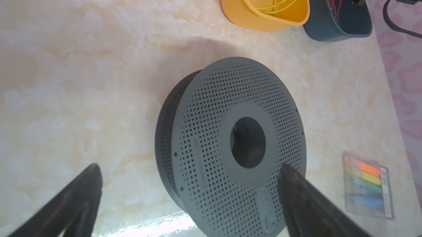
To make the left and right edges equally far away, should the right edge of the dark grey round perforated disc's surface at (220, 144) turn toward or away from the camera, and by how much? Turn it toward the camera by 34 deg
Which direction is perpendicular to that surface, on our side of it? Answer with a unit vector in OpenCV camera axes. (0.51, -0.01, -0.86)
